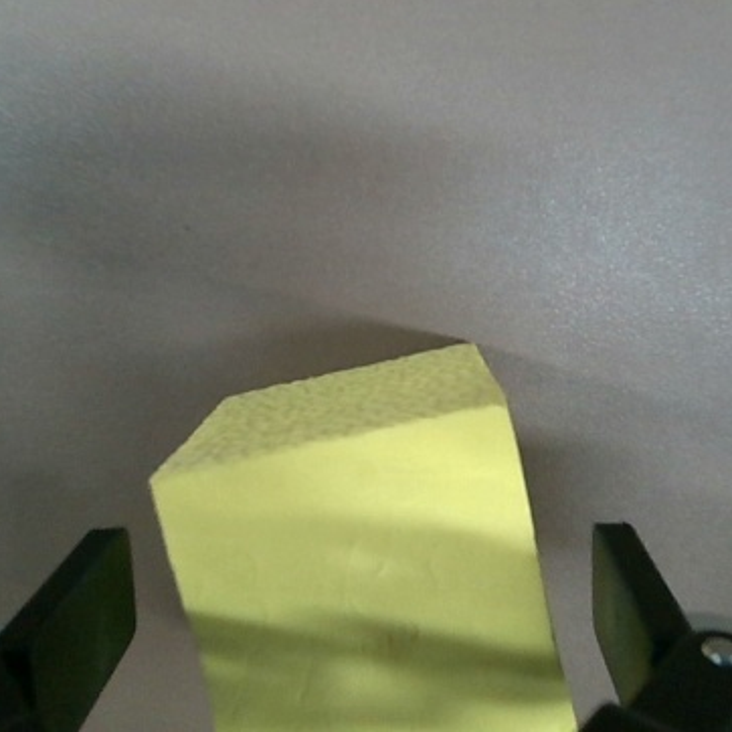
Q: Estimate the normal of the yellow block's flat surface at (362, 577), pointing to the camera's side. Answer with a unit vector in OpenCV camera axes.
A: (-0.04, 0.19, -0.98)
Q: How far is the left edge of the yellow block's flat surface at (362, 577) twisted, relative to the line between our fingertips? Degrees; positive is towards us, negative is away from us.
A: 1
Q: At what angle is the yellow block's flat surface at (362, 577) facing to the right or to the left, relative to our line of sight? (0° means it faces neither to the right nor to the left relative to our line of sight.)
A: 3° left
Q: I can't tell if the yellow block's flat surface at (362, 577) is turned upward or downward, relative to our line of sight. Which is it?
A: down
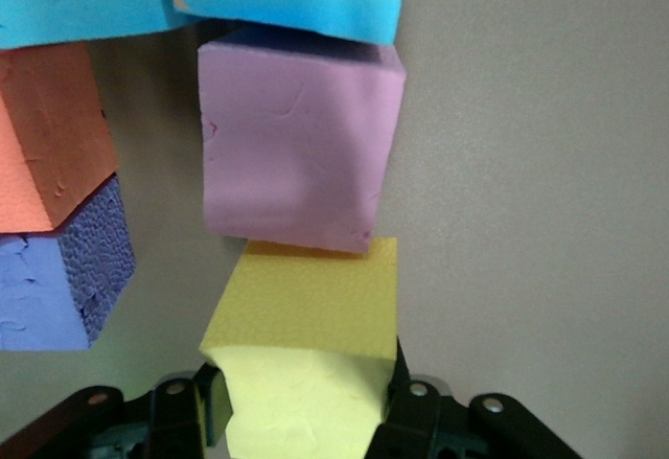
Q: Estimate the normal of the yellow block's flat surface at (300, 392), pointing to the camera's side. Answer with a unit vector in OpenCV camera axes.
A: (-0.08, 0.53, -0.85)
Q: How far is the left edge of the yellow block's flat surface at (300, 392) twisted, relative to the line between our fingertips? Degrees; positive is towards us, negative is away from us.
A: -4
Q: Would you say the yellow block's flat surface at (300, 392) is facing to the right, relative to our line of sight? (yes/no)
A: no
